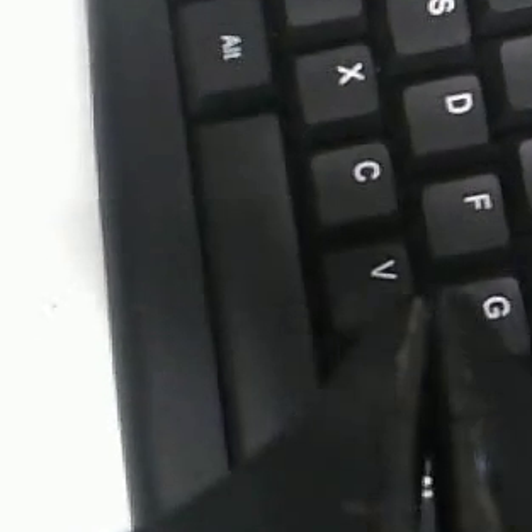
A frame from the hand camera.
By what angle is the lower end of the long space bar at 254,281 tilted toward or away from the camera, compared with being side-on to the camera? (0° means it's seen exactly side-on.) 3 deg toward
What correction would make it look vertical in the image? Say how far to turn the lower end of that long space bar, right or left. turn it 8 deg left
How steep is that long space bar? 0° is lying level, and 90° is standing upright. 0 deg
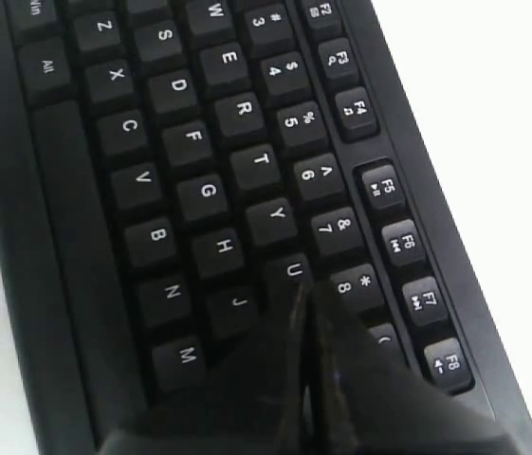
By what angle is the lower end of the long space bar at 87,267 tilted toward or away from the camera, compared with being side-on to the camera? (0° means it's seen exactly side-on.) 12 deg toward
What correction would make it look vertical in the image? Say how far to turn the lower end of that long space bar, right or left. turn it 13 deg left
